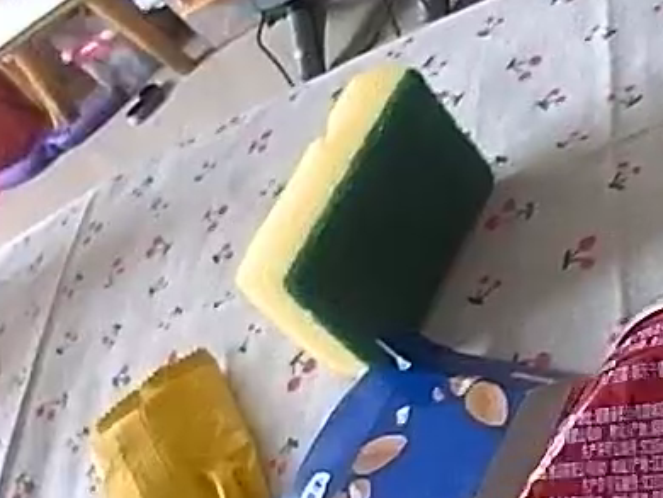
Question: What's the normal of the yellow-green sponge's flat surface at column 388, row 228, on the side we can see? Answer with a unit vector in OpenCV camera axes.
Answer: [0.67, 0.04, -0.74]

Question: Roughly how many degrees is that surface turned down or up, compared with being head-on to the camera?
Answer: 3° down.

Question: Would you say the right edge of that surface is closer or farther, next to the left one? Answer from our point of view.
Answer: Farther.

